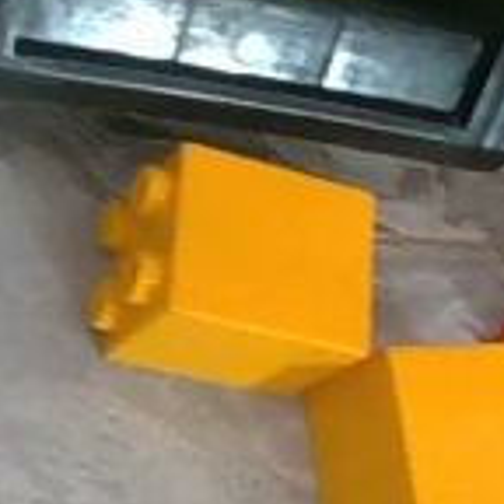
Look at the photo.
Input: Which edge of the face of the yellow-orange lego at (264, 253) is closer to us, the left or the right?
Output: left
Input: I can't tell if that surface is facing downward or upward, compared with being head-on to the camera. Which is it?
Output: up
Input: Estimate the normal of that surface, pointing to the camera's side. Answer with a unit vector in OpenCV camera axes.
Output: [0.43, -0.31, -0.85]
